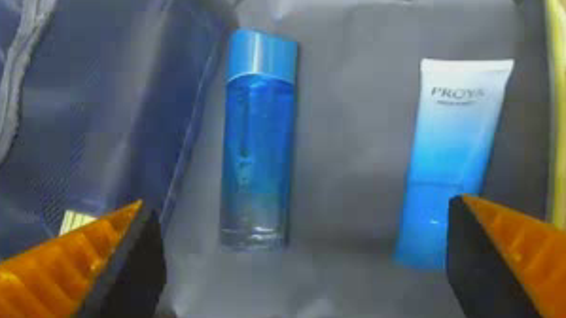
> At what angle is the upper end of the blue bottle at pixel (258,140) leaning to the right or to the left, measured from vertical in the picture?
3 deg right.
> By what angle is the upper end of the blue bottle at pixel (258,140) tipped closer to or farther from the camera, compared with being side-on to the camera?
16 deg farther.
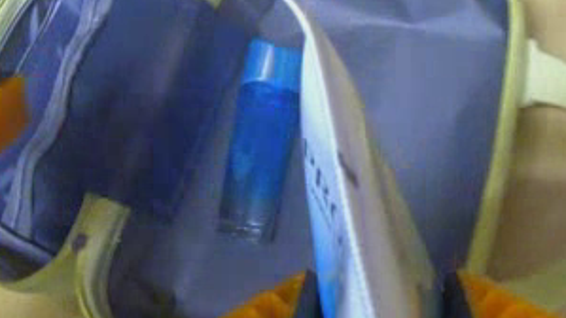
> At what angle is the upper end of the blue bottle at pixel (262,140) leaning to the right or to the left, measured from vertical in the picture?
9 deg right.
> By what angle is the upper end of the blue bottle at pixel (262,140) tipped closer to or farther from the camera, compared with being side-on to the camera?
16 deg farther.
